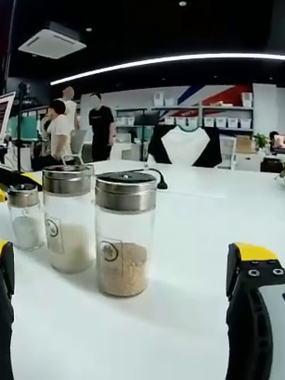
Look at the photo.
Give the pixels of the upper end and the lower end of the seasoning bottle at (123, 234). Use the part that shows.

(125, 172) and (120, 296)

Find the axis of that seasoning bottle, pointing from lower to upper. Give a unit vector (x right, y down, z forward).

(0.05, -0.96, -0.27)

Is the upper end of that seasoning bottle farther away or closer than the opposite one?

closer

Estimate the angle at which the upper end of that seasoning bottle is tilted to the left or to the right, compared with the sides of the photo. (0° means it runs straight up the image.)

to the right by 2°

